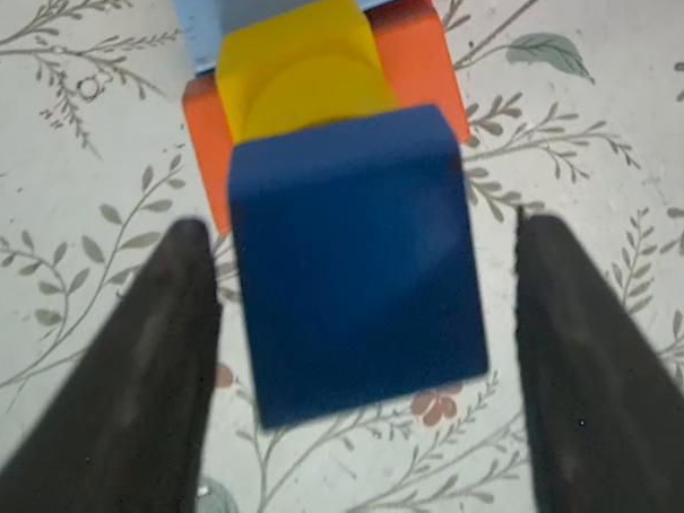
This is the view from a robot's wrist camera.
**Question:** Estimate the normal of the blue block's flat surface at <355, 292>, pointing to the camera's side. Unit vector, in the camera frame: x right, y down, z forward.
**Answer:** x=0.08, y=0.46, z=-0.89

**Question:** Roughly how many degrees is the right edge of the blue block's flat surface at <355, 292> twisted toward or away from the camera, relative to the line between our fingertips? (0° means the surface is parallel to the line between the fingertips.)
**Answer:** away by 6°

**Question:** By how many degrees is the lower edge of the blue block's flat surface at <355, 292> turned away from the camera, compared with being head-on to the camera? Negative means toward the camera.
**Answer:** 29

